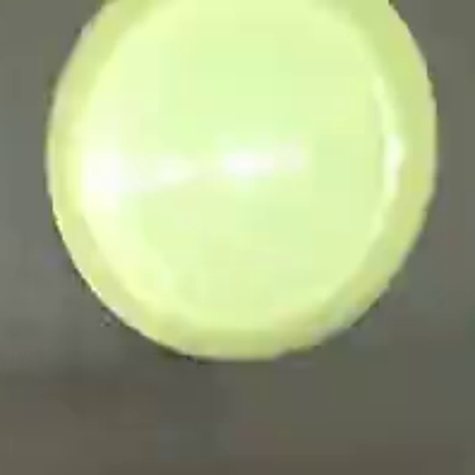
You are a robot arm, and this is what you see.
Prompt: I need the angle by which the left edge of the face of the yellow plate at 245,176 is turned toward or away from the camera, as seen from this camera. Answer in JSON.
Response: {"direction": "toward", "degrees": 8}

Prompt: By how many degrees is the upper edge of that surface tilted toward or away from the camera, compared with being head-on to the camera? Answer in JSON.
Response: {"direction": "away", "degrees": 7}

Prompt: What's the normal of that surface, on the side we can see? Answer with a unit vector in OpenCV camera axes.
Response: (0.13, -0.06, -0.99)

